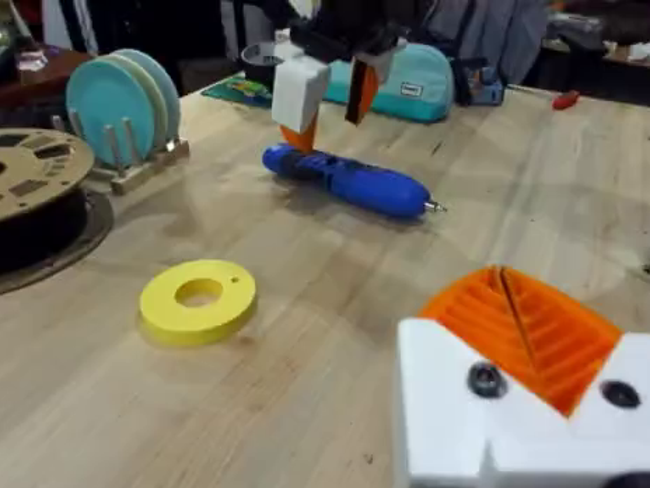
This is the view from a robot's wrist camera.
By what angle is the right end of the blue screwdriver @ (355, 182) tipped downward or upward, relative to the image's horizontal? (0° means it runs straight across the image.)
18 degrees down
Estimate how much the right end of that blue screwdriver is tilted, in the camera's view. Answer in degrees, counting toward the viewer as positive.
30
